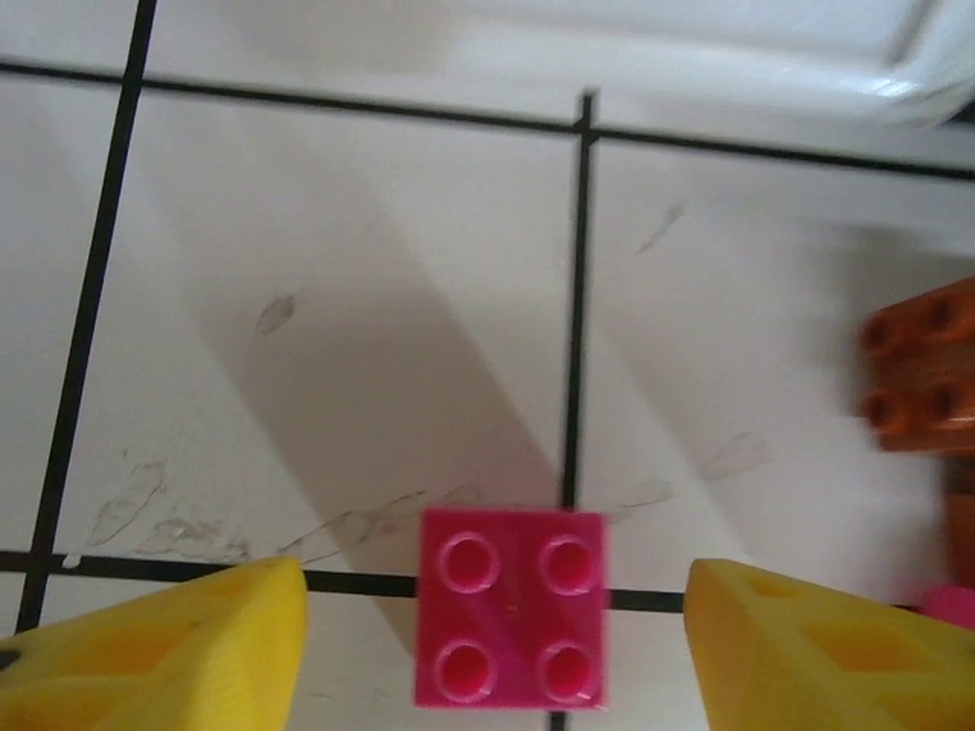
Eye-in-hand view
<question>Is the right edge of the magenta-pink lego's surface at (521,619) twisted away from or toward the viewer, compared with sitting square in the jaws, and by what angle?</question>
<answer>2 degrees away.</answer>
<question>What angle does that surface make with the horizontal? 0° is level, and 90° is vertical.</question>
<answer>3 degrees.</answer>
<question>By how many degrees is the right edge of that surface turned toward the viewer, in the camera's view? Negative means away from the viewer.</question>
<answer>-5</answer>
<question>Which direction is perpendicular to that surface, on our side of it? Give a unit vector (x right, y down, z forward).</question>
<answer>x=0.03, y=-0.18, z=-0.98</answer>
